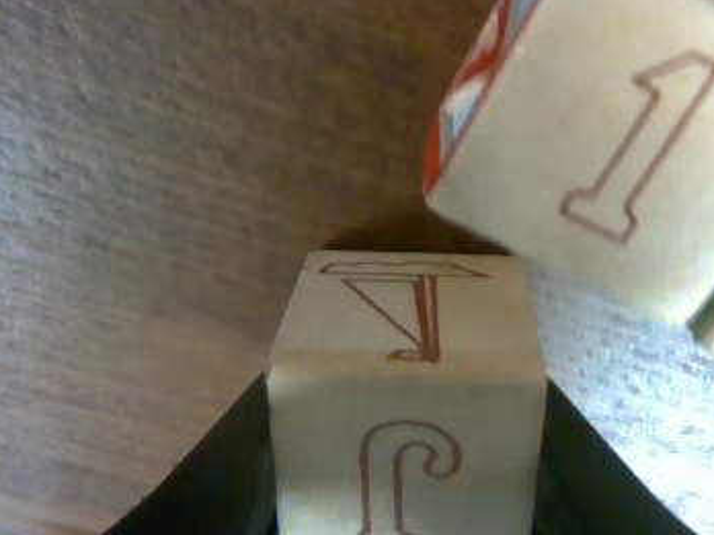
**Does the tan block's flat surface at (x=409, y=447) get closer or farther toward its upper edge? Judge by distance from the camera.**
closer

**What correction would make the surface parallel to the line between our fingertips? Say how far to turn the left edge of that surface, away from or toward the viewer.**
turn it toward the viewer by 1°

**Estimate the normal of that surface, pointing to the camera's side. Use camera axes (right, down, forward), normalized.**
[-0.08, 0.43, -0.90]

